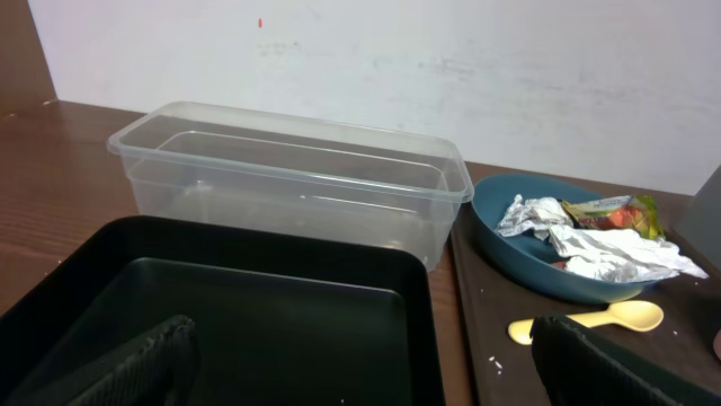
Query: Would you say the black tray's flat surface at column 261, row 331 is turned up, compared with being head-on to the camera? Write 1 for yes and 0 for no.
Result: 1
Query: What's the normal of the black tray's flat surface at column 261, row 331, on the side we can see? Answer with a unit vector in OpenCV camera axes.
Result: (0.12, -0.85, -0.52)
